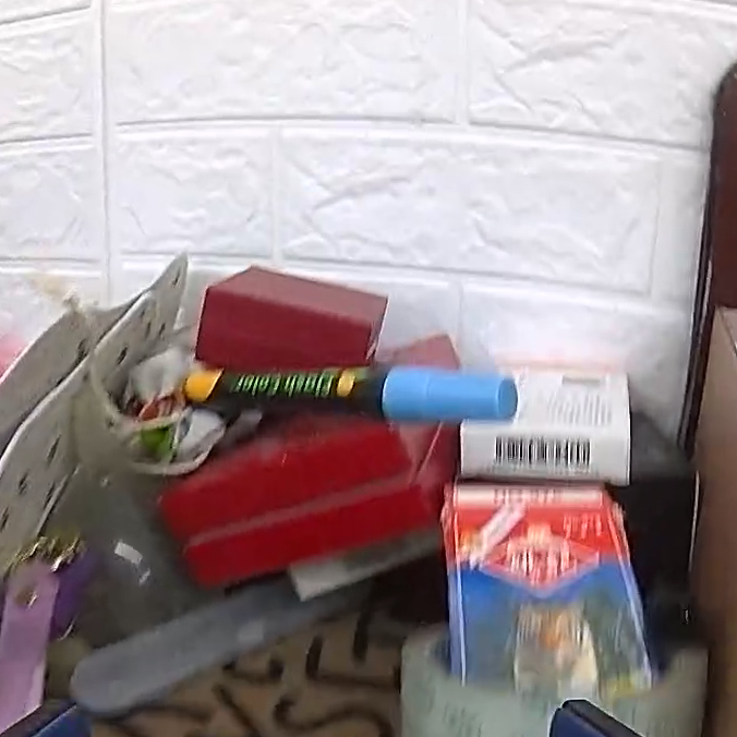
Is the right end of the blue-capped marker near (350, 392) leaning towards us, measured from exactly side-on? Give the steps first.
Ends: right (517, 398); left (182, 390)
Axis, left to right (right, down, forward): (0.83, 0.00, -0.55)
Result: Yep.

